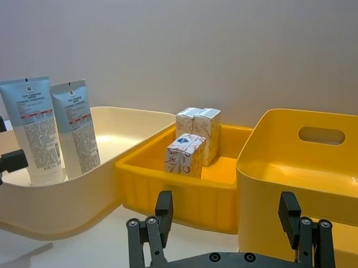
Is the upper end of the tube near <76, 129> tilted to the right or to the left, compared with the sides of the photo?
left

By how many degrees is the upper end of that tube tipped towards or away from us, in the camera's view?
towards by 7 degrees

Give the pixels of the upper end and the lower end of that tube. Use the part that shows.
<68, 80> and <84, 176>

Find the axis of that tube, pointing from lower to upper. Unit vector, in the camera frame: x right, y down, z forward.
(-0.07, -0.98, -0.17)

